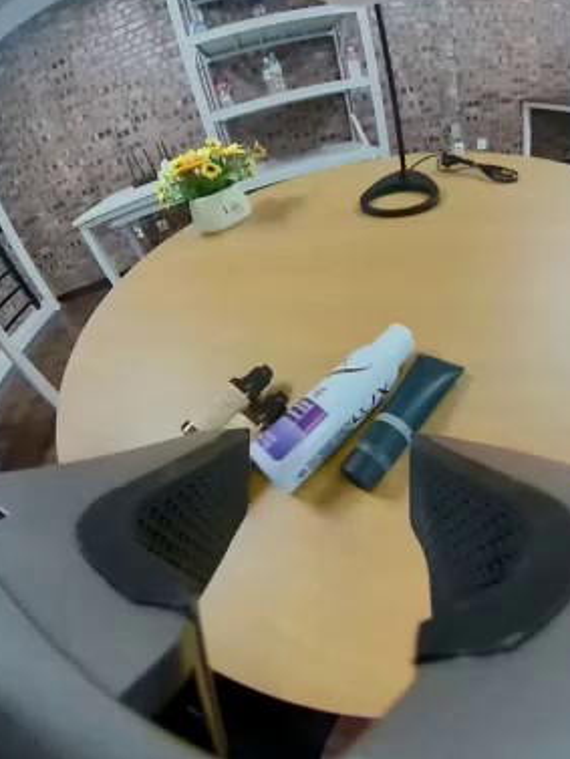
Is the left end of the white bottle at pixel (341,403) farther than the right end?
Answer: No.
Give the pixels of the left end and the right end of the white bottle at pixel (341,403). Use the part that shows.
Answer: (265,475) and (411,332)
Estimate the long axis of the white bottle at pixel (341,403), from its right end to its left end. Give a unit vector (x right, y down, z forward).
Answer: [-0.75, 0.61, -0.27]
